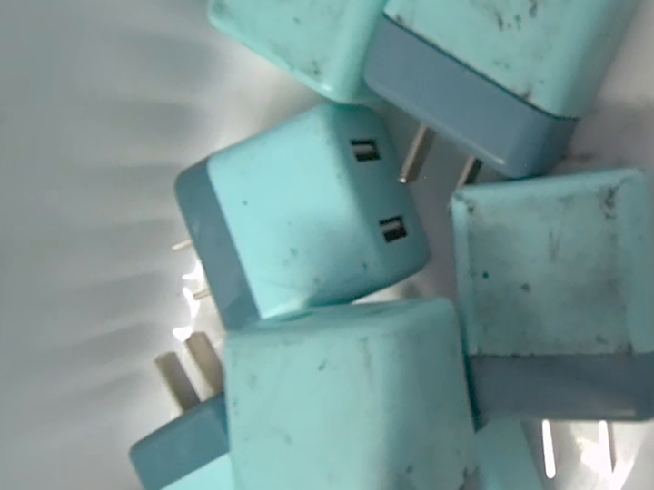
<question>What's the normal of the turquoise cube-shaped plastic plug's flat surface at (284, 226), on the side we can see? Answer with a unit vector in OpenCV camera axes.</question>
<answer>(-0.50, 0.17, -0.85)</answer>
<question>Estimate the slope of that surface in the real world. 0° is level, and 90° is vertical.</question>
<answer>4°</answer>
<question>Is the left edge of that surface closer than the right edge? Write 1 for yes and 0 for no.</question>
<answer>0</answer>
